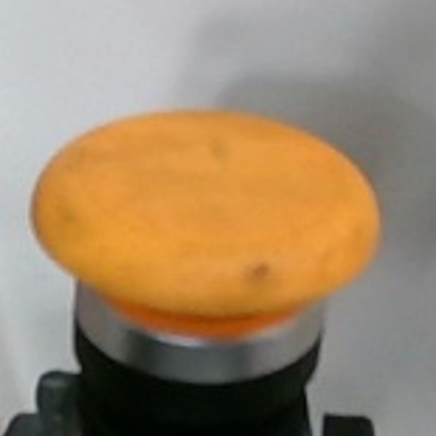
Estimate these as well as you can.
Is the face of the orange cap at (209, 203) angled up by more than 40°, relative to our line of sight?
Yes
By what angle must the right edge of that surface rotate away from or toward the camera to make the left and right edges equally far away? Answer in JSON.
{"turn": "toward", "degrees": 8}
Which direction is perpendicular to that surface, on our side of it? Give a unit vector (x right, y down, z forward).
[0.08, -0.79, -0.60]
